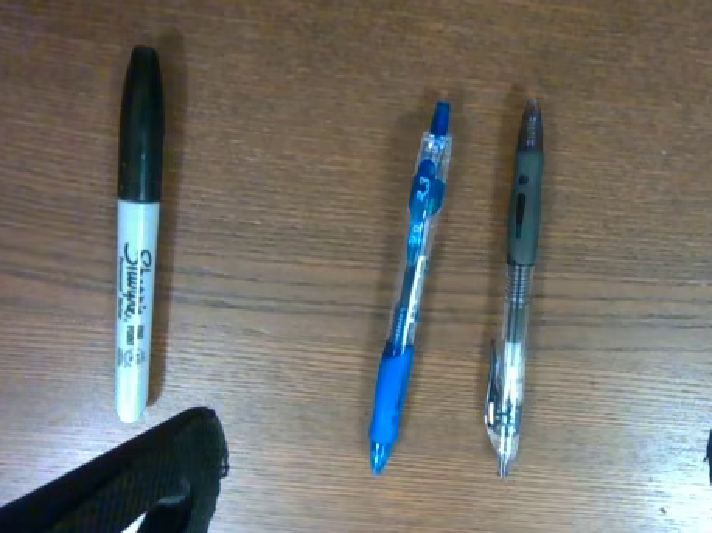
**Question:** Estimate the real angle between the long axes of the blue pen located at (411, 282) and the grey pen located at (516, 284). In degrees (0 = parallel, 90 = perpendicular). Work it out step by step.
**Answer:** Ends: lower (376, 473); upper (444, 102)
Axis, upper to lower (right, down, forward): x=-0.14, y=0.95, z=0.28
Other ends: upper (535, 100); lower (497, 475)
Other axis, lower to upper: x=0.02, y=-0.96, z=-0.28
Result: 7°

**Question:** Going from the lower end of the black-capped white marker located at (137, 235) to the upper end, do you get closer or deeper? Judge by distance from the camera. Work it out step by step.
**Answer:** Ends: upper (143, 46); lower (132, 421)
Axis, lower to upper (right, down, forward): x=0.11, y=-0.96, z=-0.27
Result: Closer

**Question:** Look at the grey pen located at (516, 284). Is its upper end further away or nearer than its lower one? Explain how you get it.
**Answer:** Ends: upper (535, 100); lower (497, 475)
Axis, lower to upper (right, down, forward): x=0.02, y=-0.96, z=-0.28
Result: Nearer

